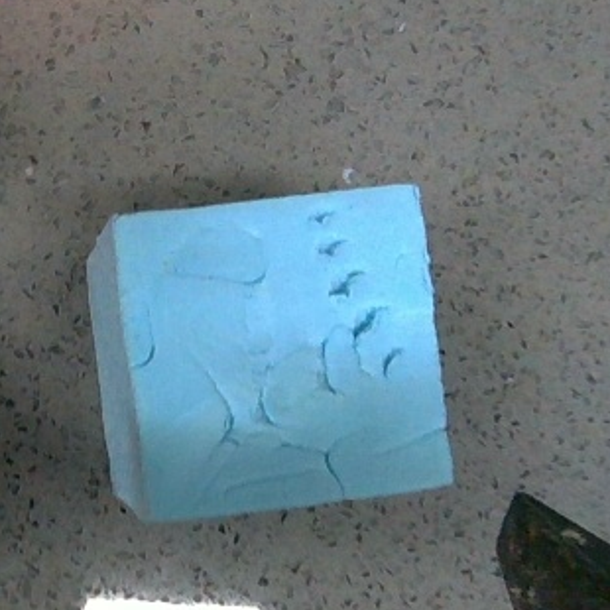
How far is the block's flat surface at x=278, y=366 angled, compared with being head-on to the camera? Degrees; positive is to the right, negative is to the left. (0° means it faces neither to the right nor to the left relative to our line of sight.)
19
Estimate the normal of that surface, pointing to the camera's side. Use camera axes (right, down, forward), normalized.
[0.36, -0.15, -0.92]
